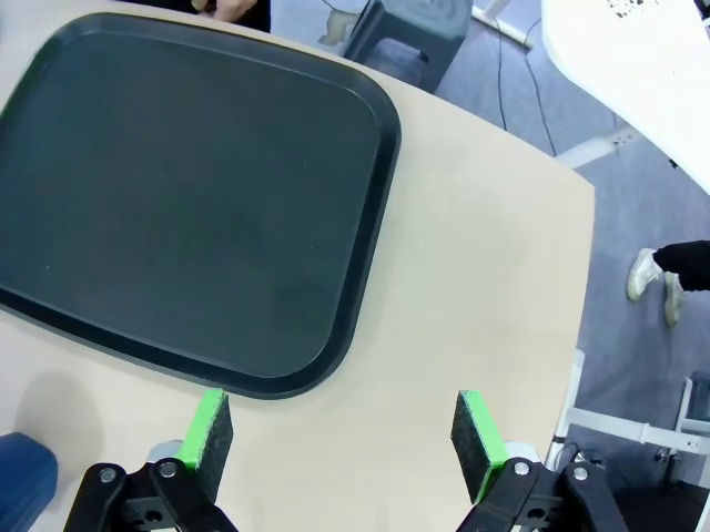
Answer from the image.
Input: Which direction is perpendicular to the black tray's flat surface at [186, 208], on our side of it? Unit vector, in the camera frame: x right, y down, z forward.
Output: [0.24, -0.11, -0.96]
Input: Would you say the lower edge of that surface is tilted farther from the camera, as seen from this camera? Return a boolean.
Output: false
